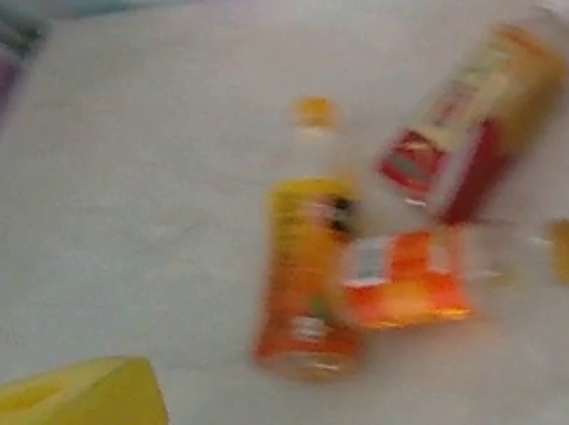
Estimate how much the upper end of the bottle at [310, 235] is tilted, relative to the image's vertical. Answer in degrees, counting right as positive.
6
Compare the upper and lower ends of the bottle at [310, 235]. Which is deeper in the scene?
upper
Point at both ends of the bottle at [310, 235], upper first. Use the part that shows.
[323, 98] and [296, 380]
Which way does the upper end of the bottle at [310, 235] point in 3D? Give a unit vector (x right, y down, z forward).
x=0.08, y=-0.85, z=0.52
